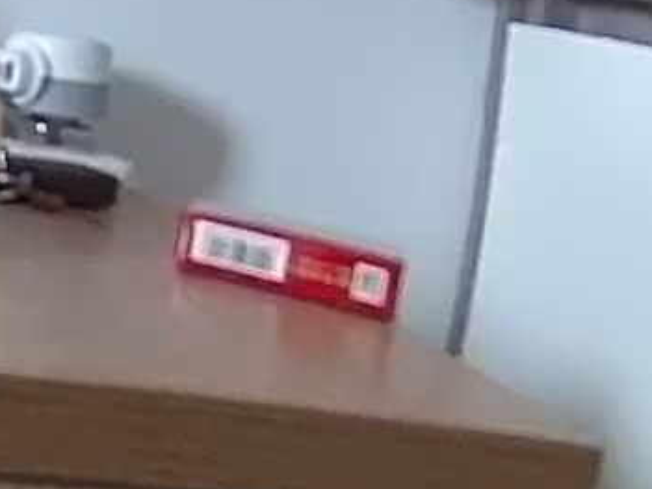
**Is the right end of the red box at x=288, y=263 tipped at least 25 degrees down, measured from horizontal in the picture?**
nope

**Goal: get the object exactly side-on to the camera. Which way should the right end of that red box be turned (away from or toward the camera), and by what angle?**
turn it 1 degree away from the camera

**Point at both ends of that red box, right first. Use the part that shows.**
x=400, y=293 and x=176, y=234

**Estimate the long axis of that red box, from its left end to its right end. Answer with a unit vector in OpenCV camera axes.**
x=0.98, y=0.22, z=0.00

